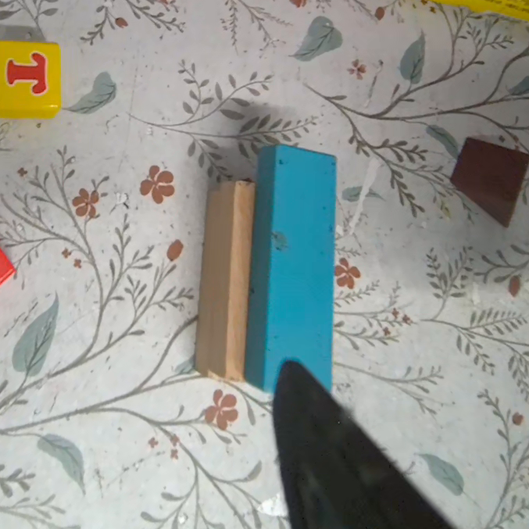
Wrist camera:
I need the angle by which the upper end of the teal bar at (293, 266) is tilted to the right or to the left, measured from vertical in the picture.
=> to the right by 4 deg
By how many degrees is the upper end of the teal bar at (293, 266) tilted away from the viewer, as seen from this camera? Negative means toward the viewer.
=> 3
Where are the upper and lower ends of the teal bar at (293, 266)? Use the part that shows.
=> (301, 147) and (284, 397)
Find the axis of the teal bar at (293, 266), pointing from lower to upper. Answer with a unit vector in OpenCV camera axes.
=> [0.13, -0.99, 0.04]
